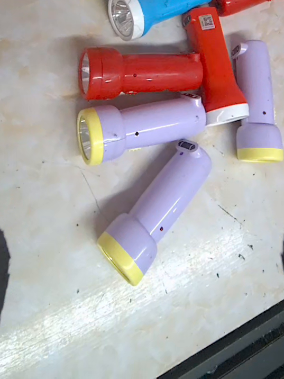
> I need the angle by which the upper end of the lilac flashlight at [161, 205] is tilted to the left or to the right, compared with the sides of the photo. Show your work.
Ends: upper [202, 149]; lower [115, 268]
Result: 36° right
